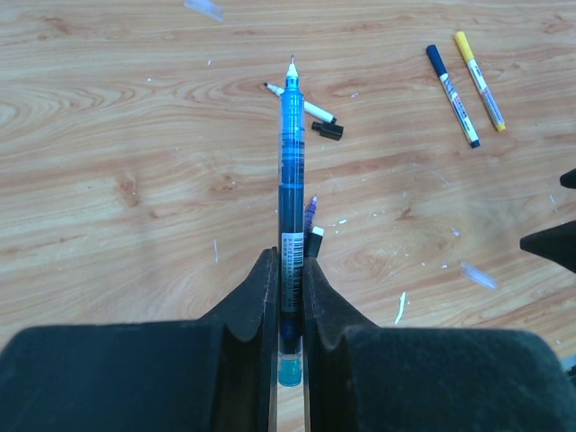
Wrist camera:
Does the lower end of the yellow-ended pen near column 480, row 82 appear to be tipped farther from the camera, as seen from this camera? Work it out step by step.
Ends: lower column 502, row 130; upper column 456, row 32
Axis, upper to lower (right, down, forward): x=0.35, y=0.93, z=-0.13
Result: No

